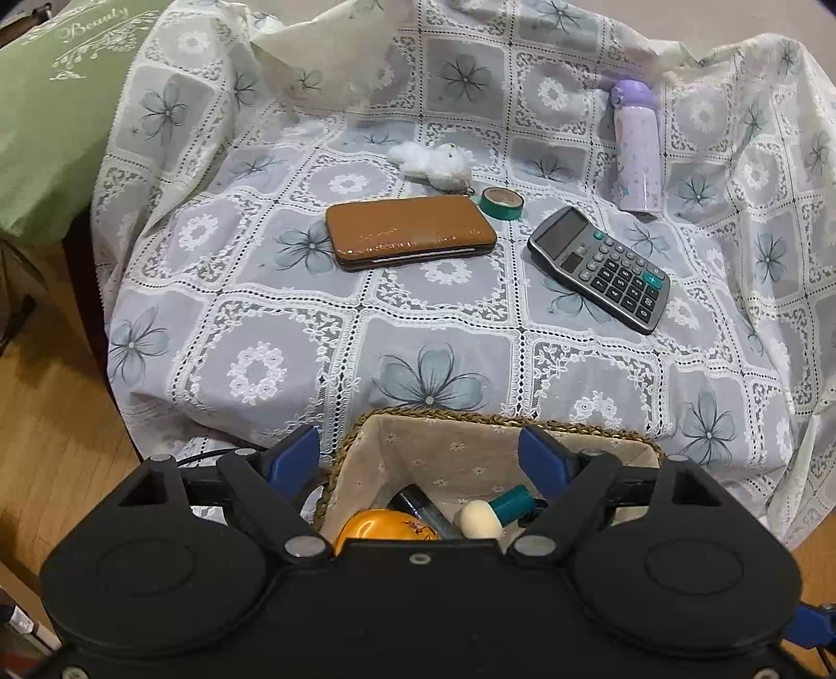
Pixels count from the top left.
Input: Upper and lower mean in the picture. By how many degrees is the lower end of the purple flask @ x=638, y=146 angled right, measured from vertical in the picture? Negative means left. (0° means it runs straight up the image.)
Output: 3
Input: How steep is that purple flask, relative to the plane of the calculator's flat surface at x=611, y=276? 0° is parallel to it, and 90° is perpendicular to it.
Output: 57 deg
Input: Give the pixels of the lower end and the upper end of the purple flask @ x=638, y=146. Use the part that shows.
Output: x=639, y=213 and x=632, y=79
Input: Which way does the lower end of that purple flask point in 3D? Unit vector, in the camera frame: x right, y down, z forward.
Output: x=0.07, y=0.93, z=0.36
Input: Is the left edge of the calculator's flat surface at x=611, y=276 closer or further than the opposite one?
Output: closer
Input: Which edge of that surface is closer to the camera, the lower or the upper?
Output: lower
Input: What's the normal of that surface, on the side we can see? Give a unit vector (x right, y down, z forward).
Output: x=0.11, y=-0.61, z=-0.79
